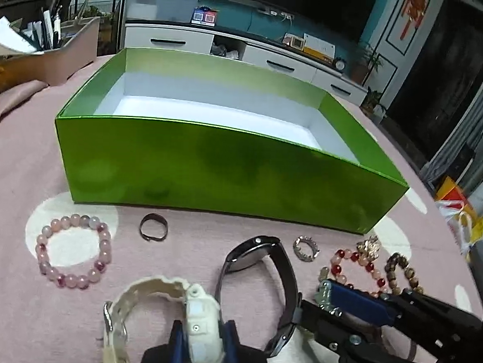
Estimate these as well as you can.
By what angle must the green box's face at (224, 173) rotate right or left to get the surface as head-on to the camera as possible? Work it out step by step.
Normal (right, down, forward): [0.13, 0.67, -0.73]
Result: turn it left by 7 degrees

